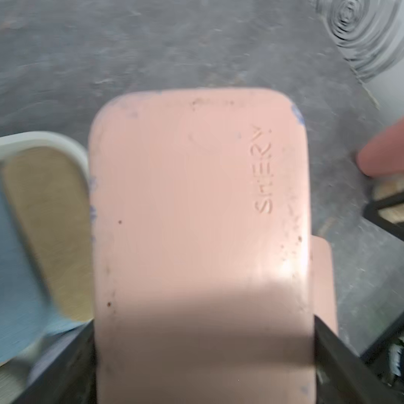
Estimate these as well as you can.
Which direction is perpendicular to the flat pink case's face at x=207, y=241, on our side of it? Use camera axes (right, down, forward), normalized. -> [0.04, 0.04, -1.00]
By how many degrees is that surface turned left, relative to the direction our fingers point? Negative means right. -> -5
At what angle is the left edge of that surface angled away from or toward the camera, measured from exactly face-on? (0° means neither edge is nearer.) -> 4 deg toward.
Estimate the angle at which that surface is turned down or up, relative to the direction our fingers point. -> 30 deg up.
